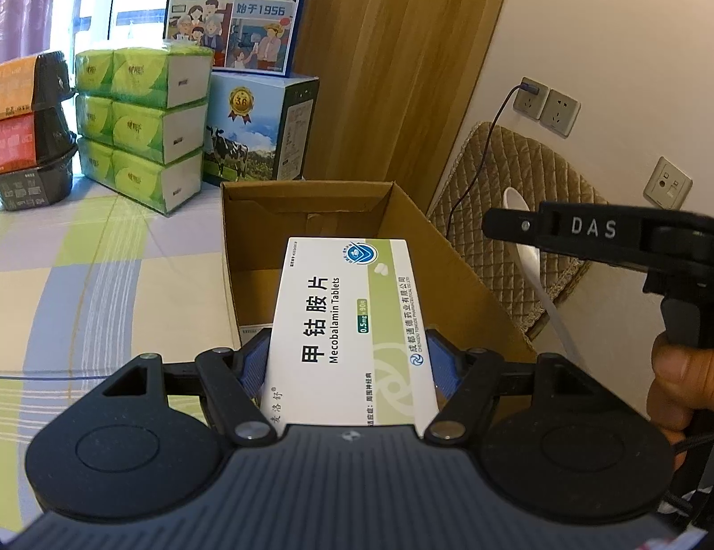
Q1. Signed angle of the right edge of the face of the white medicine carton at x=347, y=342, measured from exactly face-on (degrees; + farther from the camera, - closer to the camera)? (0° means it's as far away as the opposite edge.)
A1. 3

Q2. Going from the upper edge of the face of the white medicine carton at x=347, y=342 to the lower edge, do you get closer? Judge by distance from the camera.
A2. yes

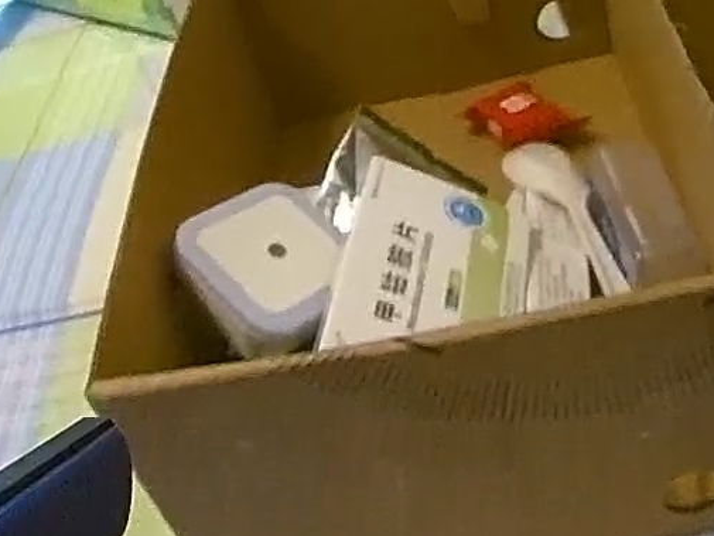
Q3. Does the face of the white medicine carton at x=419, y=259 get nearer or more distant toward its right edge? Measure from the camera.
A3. more distant

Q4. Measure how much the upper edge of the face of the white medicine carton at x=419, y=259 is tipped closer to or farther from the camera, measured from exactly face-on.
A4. farther from the camera by 44 degrees

